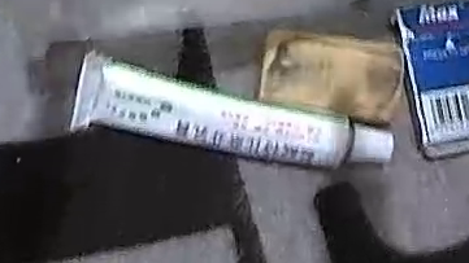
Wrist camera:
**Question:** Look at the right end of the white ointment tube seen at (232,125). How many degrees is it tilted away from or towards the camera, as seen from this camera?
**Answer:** Away by 5 deg

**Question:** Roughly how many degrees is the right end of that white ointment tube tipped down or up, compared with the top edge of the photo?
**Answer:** Down by 13 deg

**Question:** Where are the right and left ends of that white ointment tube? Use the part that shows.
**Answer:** (392,154) and (75,81)

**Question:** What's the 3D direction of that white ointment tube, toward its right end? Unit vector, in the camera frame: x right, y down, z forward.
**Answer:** x=0.97, y=0.25, z=0.08

